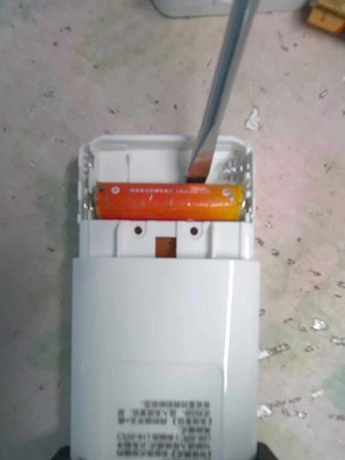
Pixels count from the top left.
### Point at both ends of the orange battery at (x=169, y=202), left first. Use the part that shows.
(x=94, y=201) and (x=244, y=203)

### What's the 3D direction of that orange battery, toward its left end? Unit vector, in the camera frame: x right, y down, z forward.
(-1.00, -0.02, 0.00)

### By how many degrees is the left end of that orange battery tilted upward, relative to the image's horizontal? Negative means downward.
1

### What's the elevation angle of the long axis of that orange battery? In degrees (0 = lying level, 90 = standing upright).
2 degrees.

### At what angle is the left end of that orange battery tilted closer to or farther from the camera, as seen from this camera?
Farther by 1 degree.

